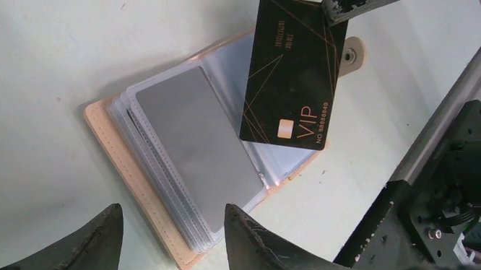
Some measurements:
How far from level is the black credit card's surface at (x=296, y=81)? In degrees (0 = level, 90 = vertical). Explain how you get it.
Normal (right, down, forward): x=0.15, y=0.00, z=-0.99
Up: x=0.60, y=-0.21, z=-0.77
Result: 31°
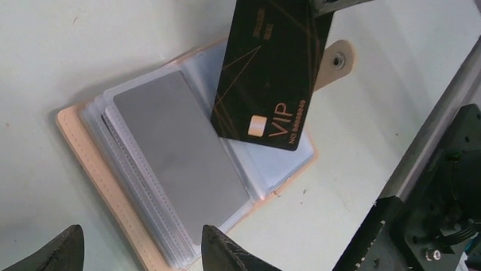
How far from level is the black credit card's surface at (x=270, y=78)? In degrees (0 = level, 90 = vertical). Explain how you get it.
Normal (right, down, forward): x=0.13, y=0.05, z=-0.99
Up: x=0.63, y=-0.27, z=-0.73
Result: 38°
